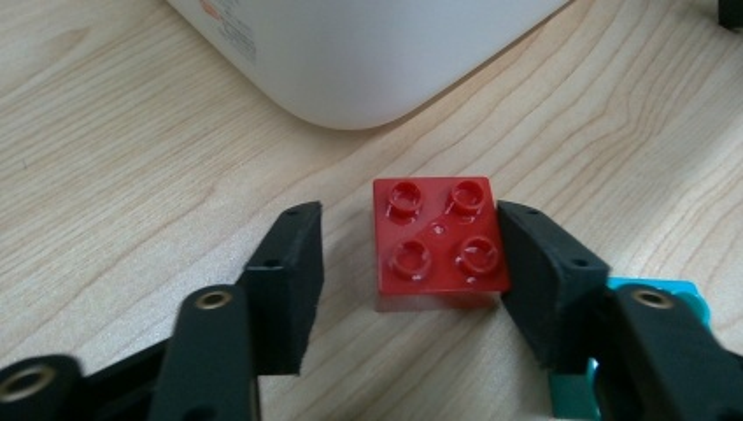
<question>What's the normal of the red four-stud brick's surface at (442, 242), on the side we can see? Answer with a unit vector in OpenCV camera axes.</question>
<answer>[0.04, -0.44, -0.90]</answer>
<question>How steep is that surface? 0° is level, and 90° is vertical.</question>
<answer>1 degree</answer>
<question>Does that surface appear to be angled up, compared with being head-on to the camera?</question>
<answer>yes</answer>
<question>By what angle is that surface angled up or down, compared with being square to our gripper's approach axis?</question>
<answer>43 degrees up</answer>
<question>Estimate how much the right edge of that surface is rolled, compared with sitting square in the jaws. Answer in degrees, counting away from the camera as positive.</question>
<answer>3</answer>
